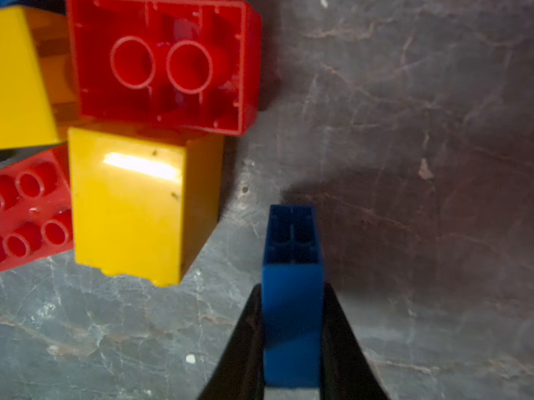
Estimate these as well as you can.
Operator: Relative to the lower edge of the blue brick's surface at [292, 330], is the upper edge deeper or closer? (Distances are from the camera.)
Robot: Closer.
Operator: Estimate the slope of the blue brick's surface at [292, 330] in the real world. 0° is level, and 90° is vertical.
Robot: 6 degrees.
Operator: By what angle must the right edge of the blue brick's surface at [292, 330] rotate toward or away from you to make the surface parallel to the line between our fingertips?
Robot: Turn it 1 degree toward me.
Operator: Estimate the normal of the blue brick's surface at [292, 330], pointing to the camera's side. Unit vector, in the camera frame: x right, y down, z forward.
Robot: (-0.06, 0.39, -0.92)
